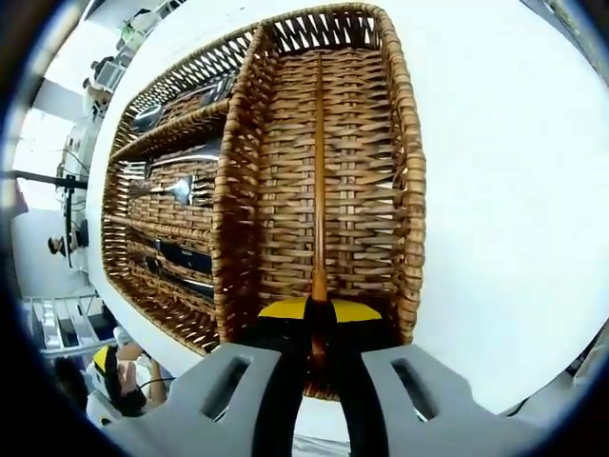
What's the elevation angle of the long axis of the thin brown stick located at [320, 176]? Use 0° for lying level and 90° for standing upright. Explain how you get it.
Ends: upper [319, 51]; lower [320, 302]
Axis, lower to upper (right, down, forward): (0.01, -1.00, 0.03)
Up: (-0.27, 0.02, -0.96)
Result: 3 degrees
